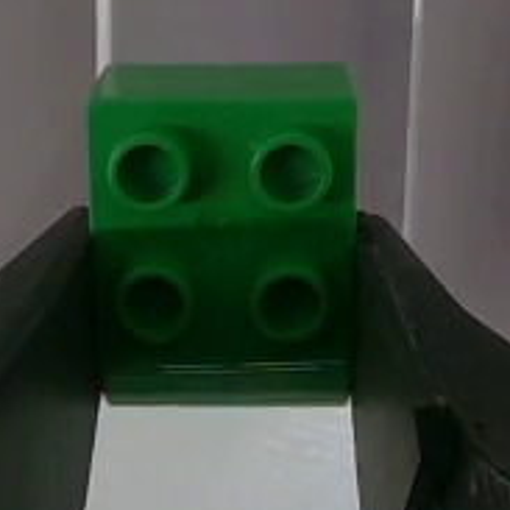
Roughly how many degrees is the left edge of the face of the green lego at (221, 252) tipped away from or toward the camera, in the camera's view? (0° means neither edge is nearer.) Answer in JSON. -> {"direction": "away", "degrees": 3}
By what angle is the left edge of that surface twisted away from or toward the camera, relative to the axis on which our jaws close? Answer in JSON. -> {"direction": "none", "degrees": 0}
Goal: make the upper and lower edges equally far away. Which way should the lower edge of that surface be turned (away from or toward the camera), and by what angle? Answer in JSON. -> {"turn": "toward", "degrees": 21}
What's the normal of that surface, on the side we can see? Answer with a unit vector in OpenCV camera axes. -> [-0.02, 0.37, -0.93]
